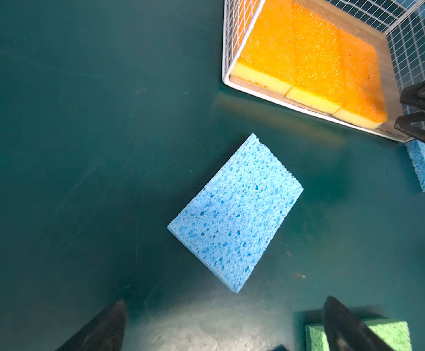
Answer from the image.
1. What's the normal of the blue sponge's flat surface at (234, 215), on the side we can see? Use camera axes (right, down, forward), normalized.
(0.29, -0.32, -0.90)
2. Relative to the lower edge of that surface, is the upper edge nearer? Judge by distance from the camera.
no
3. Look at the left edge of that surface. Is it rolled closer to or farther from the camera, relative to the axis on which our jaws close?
closer to the camera
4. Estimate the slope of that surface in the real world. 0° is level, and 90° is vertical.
1 deg
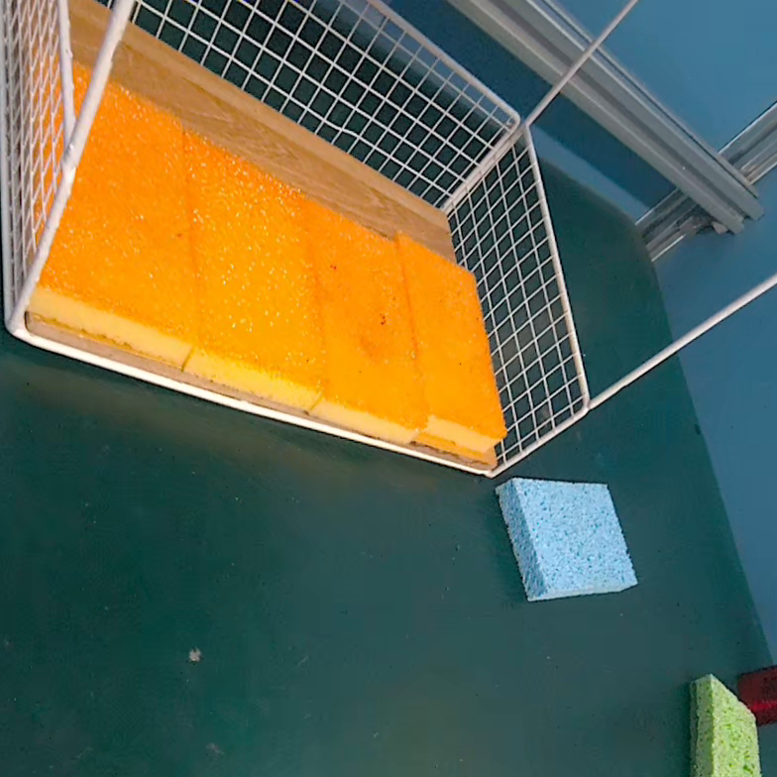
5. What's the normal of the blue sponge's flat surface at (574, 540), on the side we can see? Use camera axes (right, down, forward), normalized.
(0.64, -0.51, -0.57)
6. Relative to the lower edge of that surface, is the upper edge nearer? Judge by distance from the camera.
no
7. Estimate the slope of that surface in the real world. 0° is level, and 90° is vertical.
0 deg
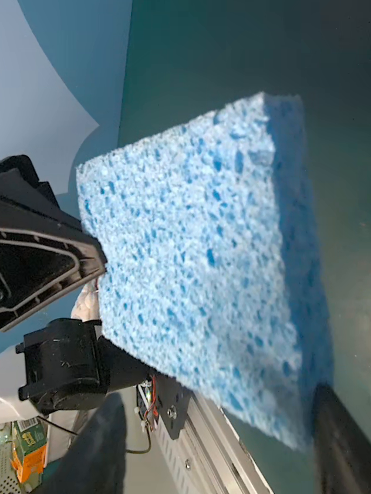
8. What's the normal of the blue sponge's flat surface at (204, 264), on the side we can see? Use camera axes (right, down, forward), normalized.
(-0.78, 0.25, -0.57)
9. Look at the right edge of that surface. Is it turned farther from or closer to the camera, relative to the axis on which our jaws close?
closer to the camera
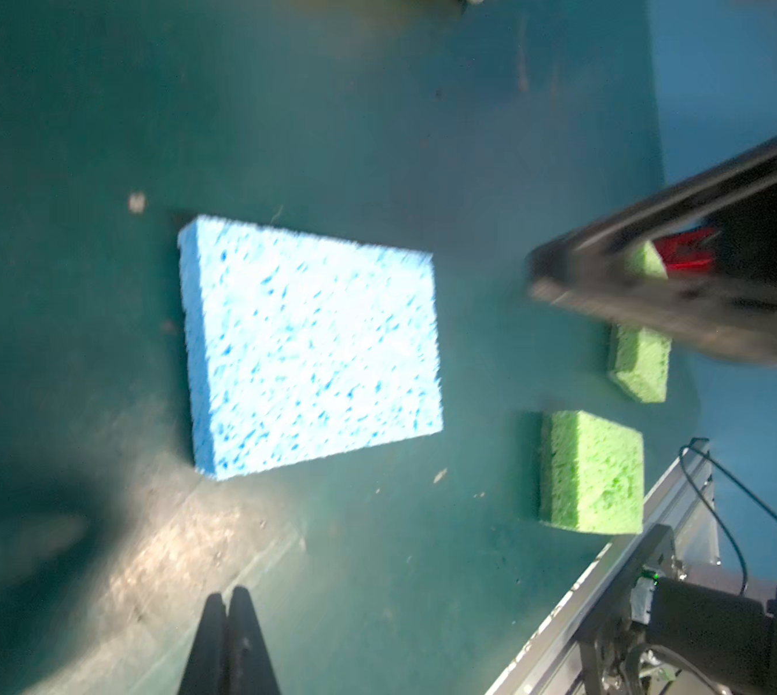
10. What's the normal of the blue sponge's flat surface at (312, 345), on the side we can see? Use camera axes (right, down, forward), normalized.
(0.77, -0.08, -0.63)
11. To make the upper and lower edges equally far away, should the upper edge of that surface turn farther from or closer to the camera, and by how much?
turn it closer to the camera by 7 deg
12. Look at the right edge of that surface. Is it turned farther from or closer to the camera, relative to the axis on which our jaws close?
farther from the camera
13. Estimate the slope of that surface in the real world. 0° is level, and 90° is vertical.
2 deg
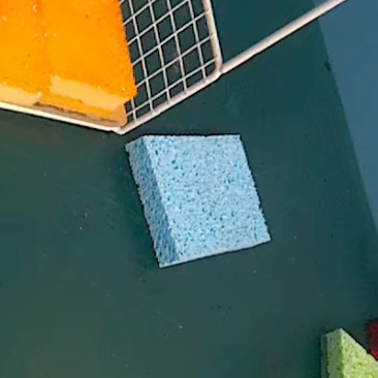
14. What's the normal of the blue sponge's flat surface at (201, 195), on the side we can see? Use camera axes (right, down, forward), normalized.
(0.79, -0.31, -0.52)
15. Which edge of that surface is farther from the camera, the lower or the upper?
the upper edge
